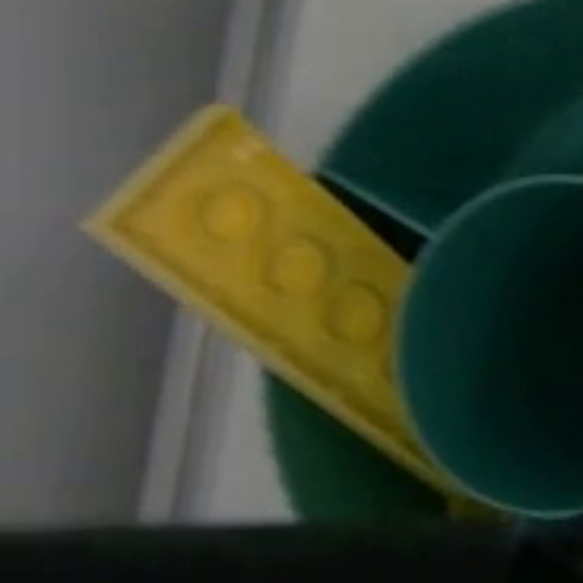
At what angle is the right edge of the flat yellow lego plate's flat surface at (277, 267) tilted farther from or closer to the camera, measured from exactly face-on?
Farther from the camera by 16 degrees
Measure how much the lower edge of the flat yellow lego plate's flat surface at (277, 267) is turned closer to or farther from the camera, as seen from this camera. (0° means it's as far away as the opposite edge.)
Farther from the camera by 7 degrees
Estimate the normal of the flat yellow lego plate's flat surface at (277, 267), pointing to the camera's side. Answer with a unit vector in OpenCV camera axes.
[0.28, 0.14, -0.95]
